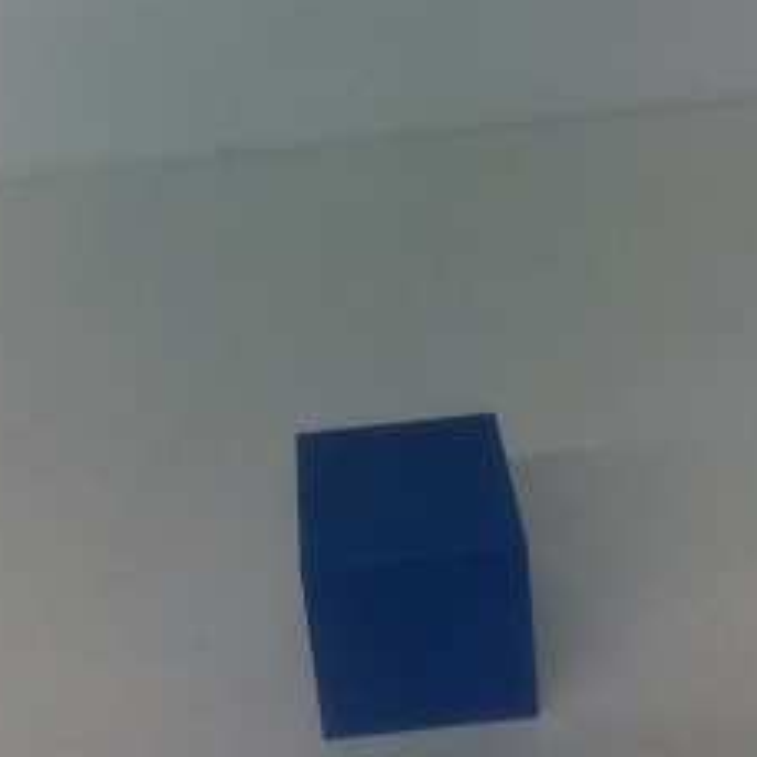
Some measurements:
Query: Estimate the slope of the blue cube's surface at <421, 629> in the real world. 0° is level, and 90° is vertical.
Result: 84°
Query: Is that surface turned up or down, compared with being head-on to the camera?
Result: Down
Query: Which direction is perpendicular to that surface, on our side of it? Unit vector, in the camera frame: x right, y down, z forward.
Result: x=0.06, y=0.63, z=-0.77
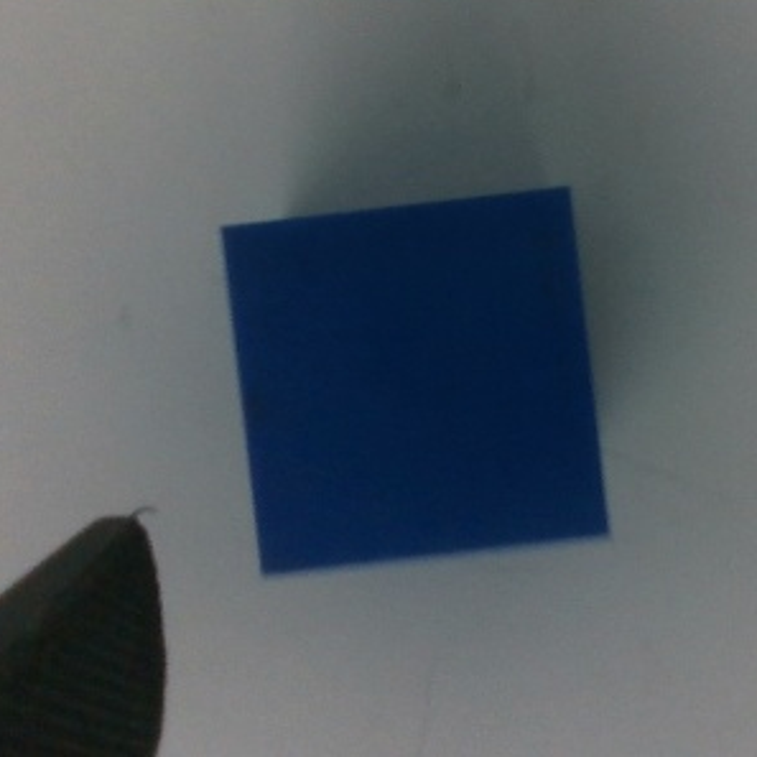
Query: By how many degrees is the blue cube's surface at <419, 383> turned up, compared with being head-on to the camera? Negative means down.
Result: -4
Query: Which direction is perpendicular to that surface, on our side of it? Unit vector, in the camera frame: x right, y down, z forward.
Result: x=-0.12, y=0.07, z=-0.99
